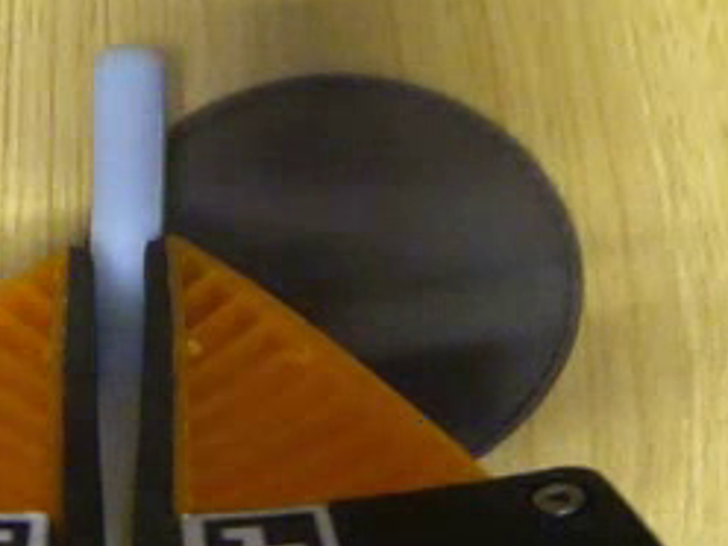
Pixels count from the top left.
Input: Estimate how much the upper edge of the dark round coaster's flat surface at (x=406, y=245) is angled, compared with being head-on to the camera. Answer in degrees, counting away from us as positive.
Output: 7
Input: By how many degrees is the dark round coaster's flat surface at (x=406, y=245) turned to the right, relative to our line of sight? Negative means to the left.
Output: 13
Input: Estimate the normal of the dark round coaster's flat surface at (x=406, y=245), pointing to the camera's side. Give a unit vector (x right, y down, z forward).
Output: [0.18, -0.08, -0.98]
